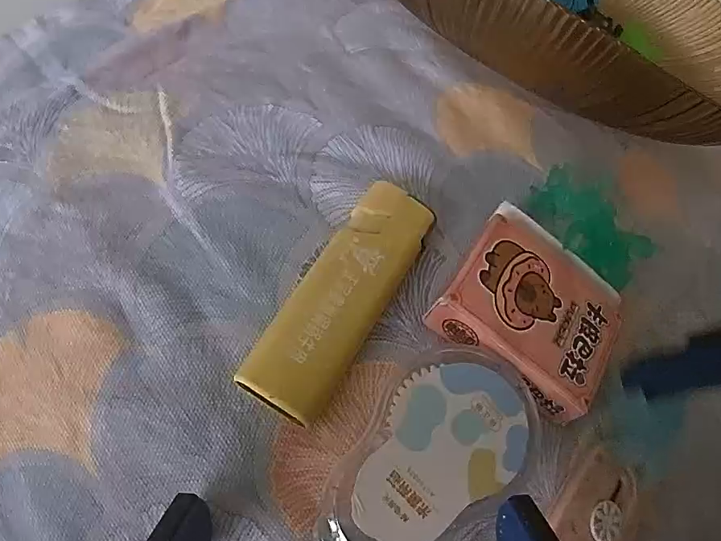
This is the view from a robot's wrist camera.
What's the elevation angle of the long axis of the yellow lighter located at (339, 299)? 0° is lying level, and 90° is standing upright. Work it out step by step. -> Ends: upper (410, 193); lower (269, 407)
Axis, lower to upper (right, down, forward): [0.48, -0.72, 0.50]
Up: [0.23, -0.45, -0.86]
Result: 1°
